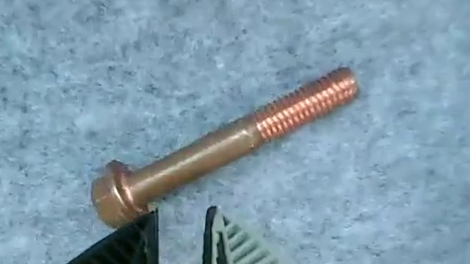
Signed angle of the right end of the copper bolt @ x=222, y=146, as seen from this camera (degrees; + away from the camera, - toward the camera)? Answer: -8
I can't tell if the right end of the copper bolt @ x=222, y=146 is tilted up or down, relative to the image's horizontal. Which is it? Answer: up
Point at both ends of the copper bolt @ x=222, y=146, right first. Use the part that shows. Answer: x=357, y=80 and x=94, y=208
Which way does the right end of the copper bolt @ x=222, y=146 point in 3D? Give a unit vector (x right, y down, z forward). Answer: x=0.90, y=-0.44, z=-0.08
